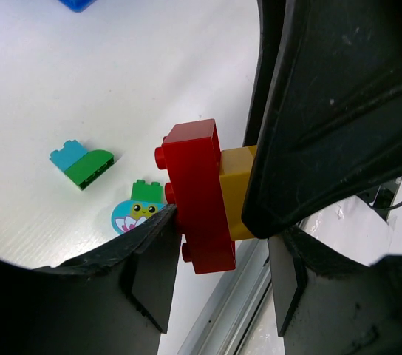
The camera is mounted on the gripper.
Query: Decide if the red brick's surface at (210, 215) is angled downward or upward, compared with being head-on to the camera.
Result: down
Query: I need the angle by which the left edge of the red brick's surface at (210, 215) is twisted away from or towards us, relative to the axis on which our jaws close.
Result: 1 degree away
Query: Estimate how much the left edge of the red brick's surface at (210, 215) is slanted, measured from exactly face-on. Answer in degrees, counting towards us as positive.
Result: -7
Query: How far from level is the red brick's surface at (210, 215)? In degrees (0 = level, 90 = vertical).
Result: 46 degrees
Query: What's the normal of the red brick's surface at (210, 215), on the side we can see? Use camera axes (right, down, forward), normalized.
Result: x=-0.13, y=0.46, z=-0.88
